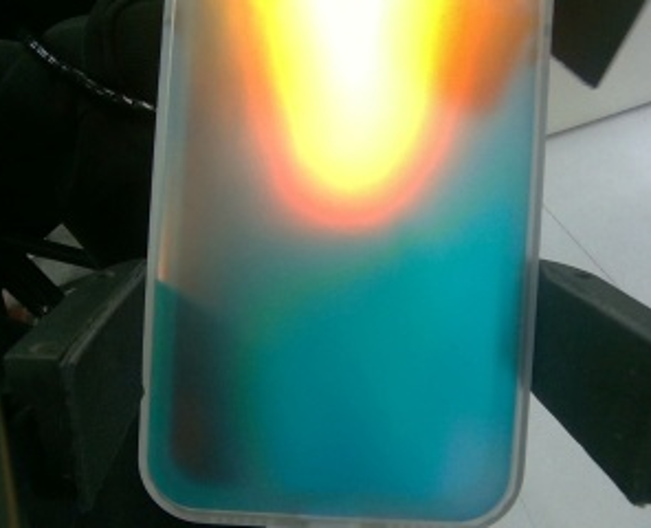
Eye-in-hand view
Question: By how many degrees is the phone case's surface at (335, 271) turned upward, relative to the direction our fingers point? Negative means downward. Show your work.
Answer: Normal (right, down, forward): [0.03, -0.03, -1.00]
Fingers: [-0.07, -0.31, 0.95]
Result: 20

